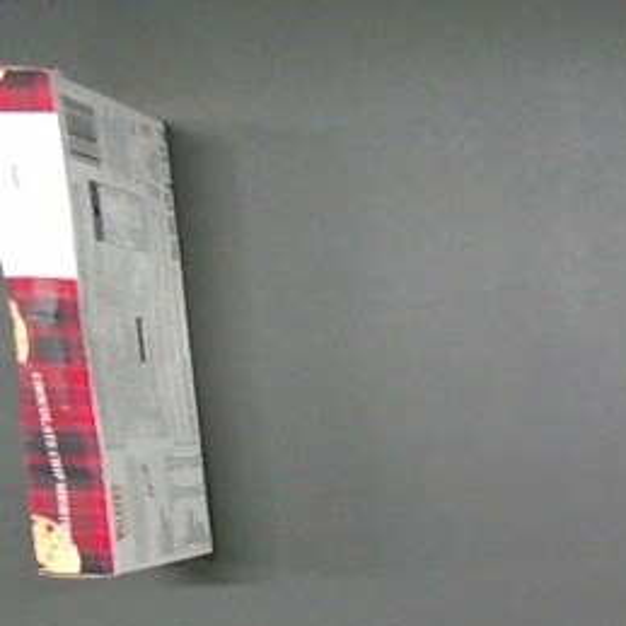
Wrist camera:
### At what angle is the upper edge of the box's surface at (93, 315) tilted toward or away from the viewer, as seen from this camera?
7° away from the viewer

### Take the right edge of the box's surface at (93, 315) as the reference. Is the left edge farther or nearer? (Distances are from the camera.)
Nearer

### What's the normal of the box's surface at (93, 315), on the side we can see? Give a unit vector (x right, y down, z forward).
[0.89, -0.06, -0.44]

